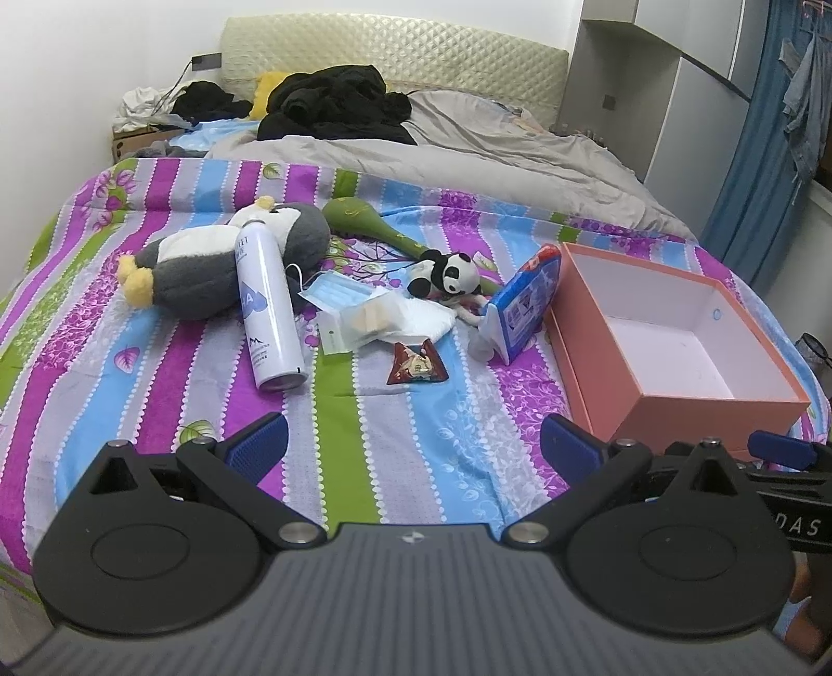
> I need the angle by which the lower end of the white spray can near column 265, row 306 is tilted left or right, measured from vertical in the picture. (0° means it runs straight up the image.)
Right by 9 deg
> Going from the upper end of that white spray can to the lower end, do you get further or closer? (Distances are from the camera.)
Closer
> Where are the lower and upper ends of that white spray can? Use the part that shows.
column 281, row 390 and column 254, row 220
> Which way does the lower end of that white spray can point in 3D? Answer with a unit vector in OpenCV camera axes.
x=0.31, y=0.90, z=-0.32
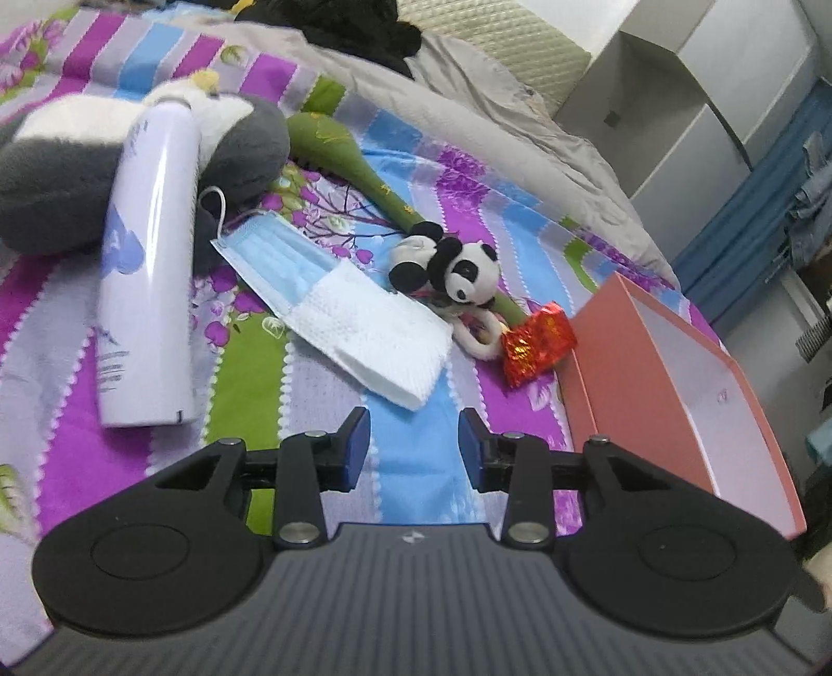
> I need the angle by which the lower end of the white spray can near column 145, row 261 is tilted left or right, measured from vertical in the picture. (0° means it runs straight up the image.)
Left by 4 deg
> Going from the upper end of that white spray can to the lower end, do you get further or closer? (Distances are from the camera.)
Closer
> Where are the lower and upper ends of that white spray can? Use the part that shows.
column 148, row 425 and column 173, row 99
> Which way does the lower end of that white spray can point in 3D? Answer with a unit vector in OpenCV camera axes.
x=0.16, y=0.97, z=-0.16
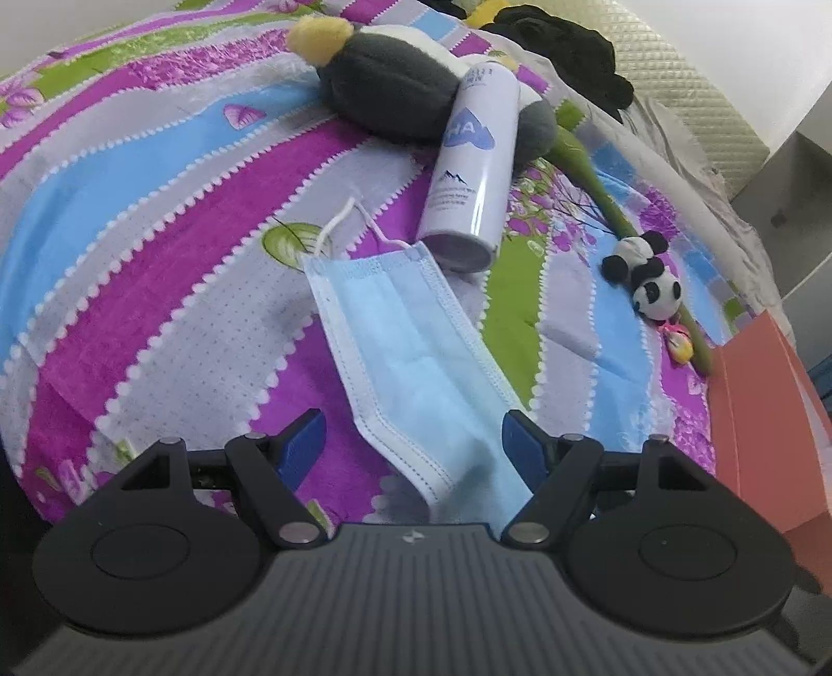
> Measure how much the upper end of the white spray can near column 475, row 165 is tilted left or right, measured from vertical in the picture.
Right by 11 deg
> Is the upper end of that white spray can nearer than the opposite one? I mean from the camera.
Nope
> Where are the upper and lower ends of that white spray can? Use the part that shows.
column 494, row 61 and column 454, row 271
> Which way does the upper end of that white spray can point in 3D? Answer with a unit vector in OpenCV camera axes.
x=0.22, y=-0.95, z=0.23
